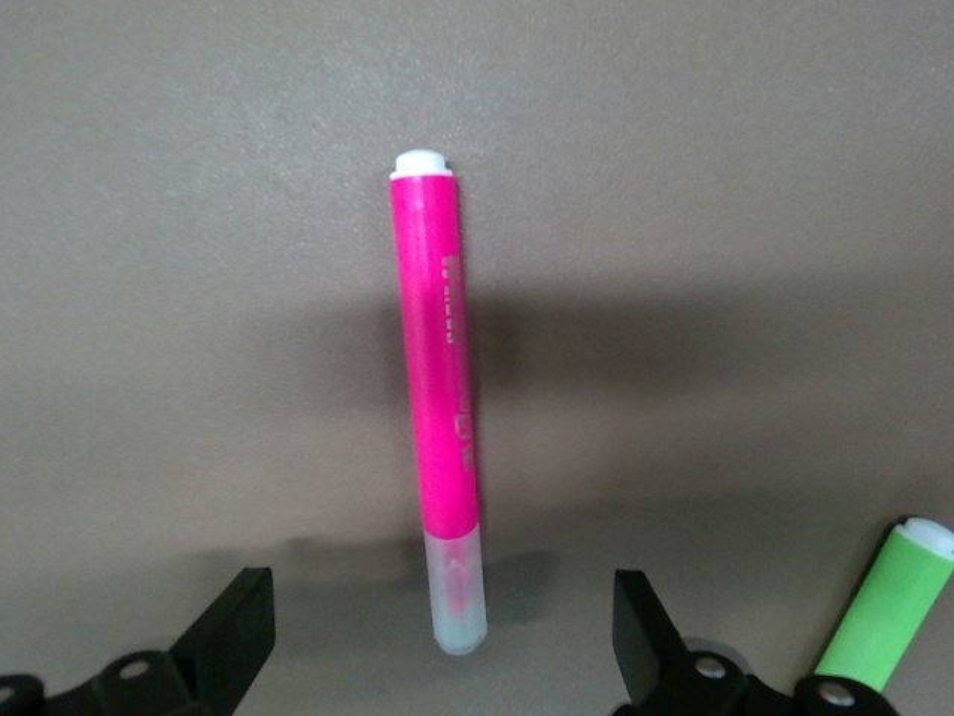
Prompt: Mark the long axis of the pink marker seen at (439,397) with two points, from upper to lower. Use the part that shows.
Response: (417,151) and (463,654)

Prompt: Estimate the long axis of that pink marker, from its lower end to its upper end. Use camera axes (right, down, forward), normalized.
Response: x=-0.07, y=-0.97, z=-0.23

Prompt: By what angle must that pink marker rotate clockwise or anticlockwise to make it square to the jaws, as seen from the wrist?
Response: turn it 3 degrees clockwise

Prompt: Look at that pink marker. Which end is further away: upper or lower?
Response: lower

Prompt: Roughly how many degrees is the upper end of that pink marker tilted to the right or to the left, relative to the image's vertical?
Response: 5 degrees left

